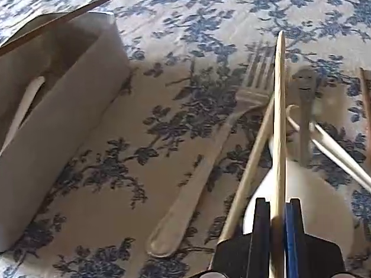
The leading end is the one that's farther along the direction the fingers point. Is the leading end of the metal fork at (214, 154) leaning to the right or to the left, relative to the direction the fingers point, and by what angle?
to the right by 23°
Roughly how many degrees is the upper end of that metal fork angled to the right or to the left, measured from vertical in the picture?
to the right by 31°
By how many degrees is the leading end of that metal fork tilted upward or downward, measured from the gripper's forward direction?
upward by 32°
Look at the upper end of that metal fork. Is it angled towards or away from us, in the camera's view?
away from us
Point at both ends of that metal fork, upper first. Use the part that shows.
(275, 52) and (154, 257)
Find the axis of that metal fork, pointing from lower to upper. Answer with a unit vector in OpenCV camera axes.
x=0.48, y=-0.72, z=0.50
